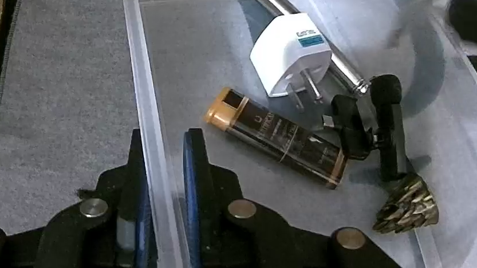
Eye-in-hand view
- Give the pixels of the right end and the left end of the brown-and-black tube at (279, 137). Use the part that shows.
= (346, 171) and (212, 101)
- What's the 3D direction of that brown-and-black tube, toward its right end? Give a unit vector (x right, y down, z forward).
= x=0.88, y=0.48, z=0.01
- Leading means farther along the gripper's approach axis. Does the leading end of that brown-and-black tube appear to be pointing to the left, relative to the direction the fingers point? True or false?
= True.
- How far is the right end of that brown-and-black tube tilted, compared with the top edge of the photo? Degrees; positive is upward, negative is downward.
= -28
